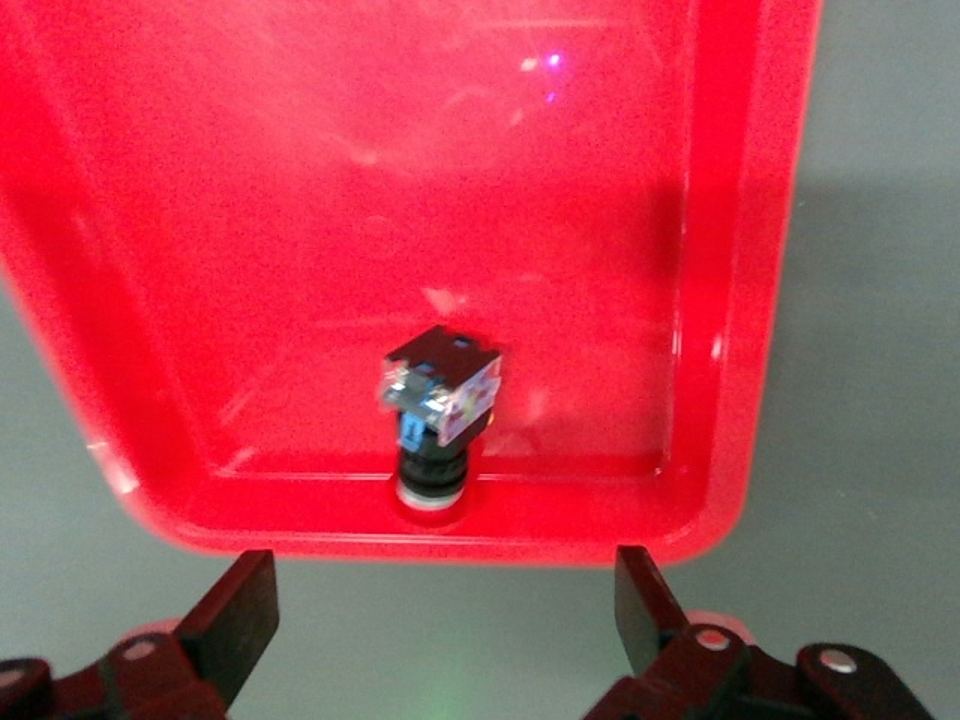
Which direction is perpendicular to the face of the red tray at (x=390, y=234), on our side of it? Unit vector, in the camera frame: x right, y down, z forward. [-0.13, 0.47, -0.87]
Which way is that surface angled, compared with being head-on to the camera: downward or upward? downward
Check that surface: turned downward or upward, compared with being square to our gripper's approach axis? downward
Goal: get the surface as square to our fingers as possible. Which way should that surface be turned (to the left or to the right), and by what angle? turn it 8° to the right
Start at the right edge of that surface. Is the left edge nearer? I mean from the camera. no
